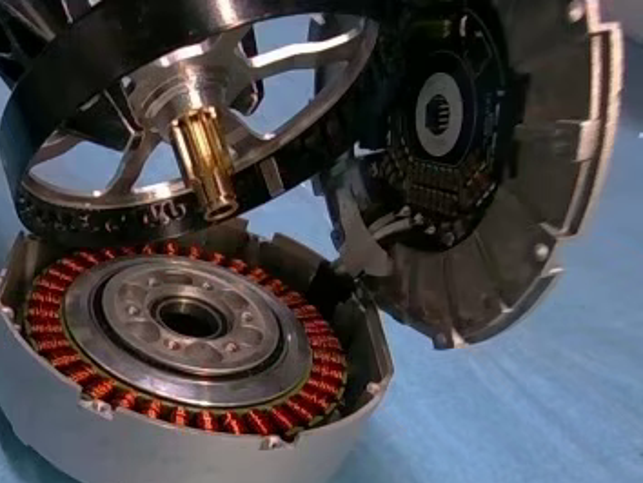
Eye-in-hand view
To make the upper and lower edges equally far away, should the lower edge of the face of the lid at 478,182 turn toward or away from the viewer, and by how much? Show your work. Normal (right, down, forward): [-0.88, 0.14, -0.46]
Result: turn it toward the viewer by 9°
